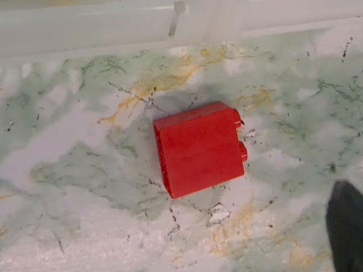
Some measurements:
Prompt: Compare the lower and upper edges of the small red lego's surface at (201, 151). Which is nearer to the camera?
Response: The upper edge.

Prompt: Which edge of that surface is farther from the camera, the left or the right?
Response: The right edge.

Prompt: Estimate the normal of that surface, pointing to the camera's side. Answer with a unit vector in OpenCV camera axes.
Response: [0.29, 0.25, -0.92]

